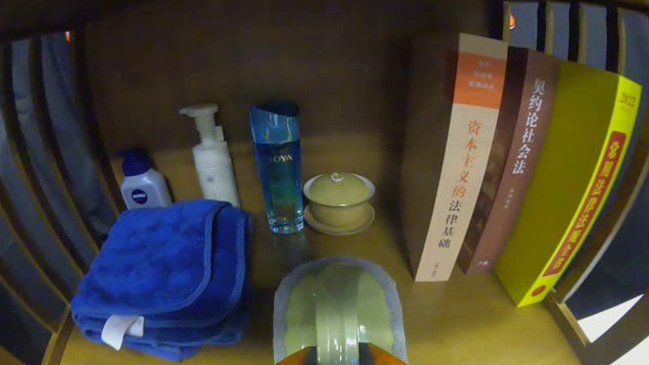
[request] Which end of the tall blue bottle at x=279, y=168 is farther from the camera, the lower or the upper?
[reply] Lower
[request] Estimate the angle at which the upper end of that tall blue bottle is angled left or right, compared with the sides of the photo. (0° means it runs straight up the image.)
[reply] 6 degrees left
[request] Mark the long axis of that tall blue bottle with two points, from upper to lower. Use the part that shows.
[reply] x=272, y=102 and x=287, y=235
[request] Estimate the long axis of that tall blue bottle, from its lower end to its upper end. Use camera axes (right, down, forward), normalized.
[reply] x=-0.01, y=-0.85, z=-0.52
